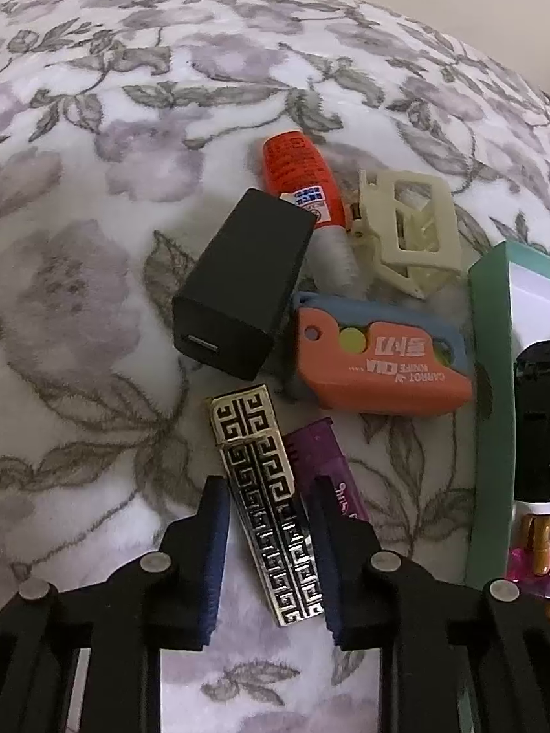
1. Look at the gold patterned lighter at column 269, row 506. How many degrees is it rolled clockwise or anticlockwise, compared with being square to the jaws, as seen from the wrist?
Anticlockwise by 16 deg.
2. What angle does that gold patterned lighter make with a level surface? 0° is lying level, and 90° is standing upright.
2 deg.
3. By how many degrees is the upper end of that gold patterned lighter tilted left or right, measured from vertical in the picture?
Left by 15 deg.
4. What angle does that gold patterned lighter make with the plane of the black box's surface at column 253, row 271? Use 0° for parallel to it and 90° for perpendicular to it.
7 deg.
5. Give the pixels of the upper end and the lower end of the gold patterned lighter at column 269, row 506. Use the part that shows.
column 239, row 390 and column 300, row 621
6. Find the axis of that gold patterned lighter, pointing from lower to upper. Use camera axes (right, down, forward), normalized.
[-0.26, -0.95, 0.17]
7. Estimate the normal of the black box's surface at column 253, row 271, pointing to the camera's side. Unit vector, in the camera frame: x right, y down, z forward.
[0.23, -0.35, -0.91]
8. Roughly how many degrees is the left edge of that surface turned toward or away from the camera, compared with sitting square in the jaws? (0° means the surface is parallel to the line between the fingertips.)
Toward by 11 deg.
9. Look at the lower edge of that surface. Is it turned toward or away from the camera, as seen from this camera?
Toward.
